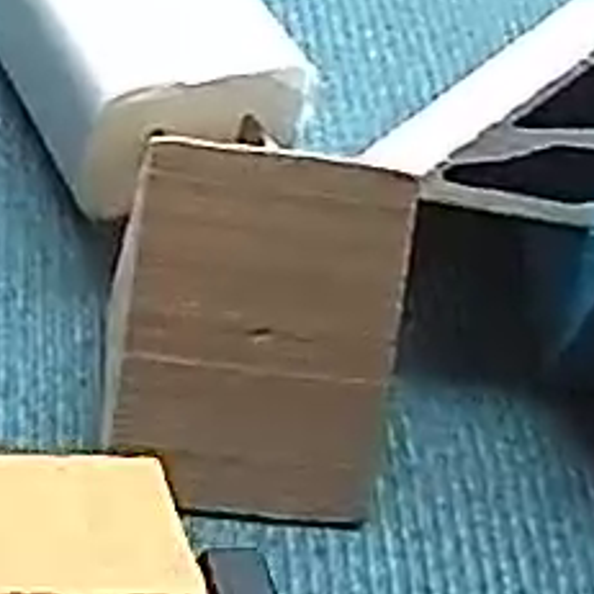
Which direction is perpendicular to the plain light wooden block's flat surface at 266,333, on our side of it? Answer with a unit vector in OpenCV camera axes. x=0.23, y=0.09, z=-0.97
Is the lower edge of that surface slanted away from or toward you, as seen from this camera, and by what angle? Away from me by 7°.
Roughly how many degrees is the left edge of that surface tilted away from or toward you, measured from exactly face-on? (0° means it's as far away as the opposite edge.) Toward me by 12°.
